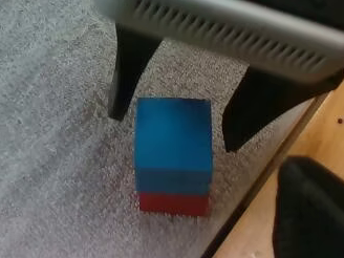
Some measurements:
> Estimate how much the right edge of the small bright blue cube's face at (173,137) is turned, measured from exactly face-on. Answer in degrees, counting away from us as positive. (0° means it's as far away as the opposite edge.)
2
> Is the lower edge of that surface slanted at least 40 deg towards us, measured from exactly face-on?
No
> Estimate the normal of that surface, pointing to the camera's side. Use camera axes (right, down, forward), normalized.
[0.03, -0.37, -0.93]
